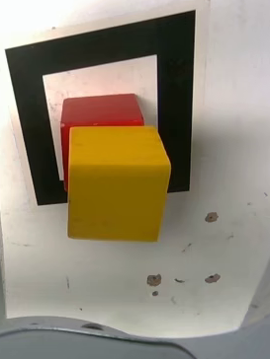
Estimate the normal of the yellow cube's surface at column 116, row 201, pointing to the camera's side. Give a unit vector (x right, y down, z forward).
(0.13, 0.50, -0.86)
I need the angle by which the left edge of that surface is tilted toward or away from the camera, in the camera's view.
Toward by 6 degrees.
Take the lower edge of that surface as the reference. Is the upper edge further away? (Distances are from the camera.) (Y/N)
N
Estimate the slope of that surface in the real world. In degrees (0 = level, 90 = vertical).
0 degrees.
